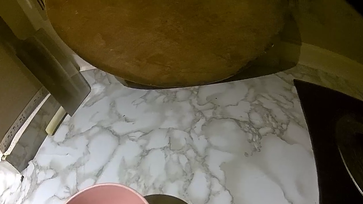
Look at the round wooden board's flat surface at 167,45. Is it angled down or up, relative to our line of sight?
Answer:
down
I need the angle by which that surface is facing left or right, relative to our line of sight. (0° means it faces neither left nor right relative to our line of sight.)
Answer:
4° right
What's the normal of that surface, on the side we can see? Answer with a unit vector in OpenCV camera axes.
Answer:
[0.09, 0.64, -0.76]
